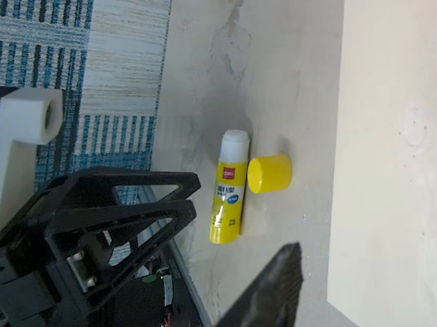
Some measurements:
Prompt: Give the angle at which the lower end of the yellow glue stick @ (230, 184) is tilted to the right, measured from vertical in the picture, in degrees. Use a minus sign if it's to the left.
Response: -7

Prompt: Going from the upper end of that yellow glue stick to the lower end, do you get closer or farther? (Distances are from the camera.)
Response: farther

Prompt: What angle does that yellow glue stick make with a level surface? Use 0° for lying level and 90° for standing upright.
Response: 2 degrees

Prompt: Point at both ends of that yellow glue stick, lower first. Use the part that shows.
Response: (222, 244) and (237, 130)

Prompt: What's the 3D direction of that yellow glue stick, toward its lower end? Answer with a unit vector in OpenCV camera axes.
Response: x=-0.07, y=0.97, z=0.23

